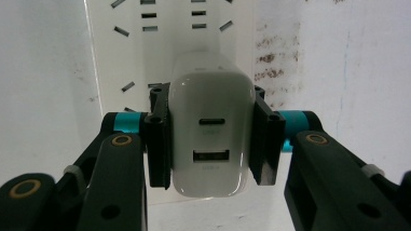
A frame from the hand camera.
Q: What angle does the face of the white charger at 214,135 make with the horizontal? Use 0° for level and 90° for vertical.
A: 6°
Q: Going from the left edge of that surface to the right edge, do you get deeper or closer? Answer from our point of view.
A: deeper
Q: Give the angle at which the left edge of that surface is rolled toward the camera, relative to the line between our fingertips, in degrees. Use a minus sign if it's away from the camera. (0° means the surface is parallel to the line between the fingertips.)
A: 1
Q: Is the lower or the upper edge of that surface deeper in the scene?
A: the lower edge
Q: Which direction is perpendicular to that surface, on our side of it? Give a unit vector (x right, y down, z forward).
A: (0.12, 0.35, -0.93)
